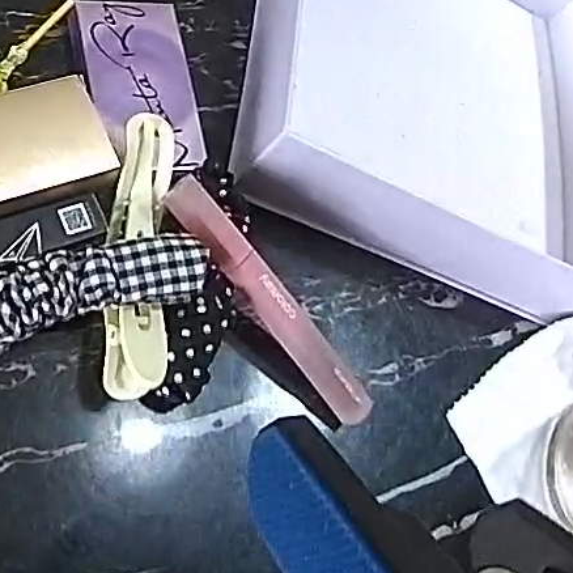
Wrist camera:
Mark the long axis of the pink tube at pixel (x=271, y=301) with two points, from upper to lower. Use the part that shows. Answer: (x=175, y=183) and (x=361, y=421)
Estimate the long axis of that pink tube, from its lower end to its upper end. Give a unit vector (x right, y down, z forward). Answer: [-0.59, -0.73, -0.33]
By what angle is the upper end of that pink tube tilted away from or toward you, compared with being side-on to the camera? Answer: Toward me by 20 deg.
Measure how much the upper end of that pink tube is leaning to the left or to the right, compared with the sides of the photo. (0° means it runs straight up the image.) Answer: To the left by 38 deg.
